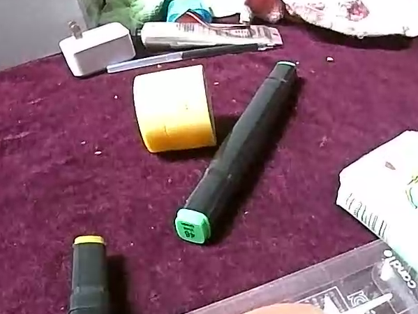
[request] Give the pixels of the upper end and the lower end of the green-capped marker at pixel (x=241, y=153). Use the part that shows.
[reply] (x=295, y=64) and (x=184, y=241)
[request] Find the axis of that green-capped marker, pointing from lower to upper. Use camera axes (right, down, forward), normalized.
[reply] (0.40, -0.56, 0.72)
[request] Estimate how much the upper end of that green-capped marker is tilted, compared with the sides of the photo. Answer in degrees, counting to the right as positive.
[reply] 32
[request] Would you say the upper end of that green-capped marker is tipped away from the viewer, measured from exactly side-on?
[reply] yes
